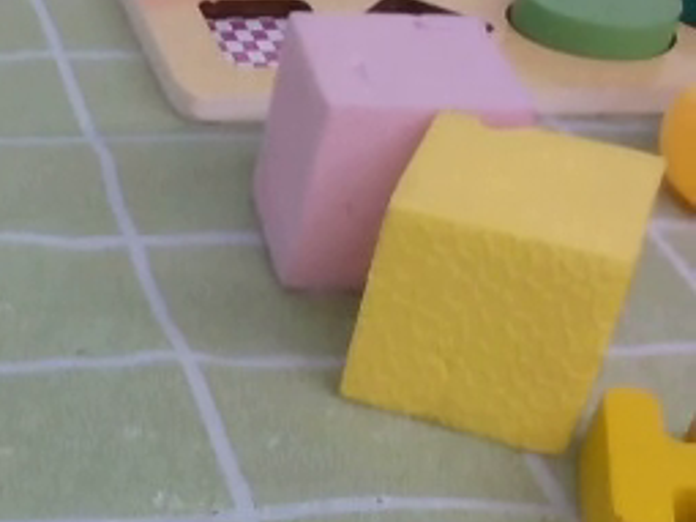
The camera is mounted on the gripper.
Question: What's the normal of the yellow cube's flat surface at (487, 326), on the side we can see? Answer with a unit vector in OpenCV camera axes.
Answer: x=-0.23, y=0.44, z=-0.87

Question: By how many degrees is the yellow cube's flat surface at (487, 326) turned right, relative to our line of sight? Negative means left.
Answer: -11

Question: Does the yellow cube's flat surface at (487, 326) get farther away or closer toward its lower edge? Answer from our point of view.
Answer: Farther away.

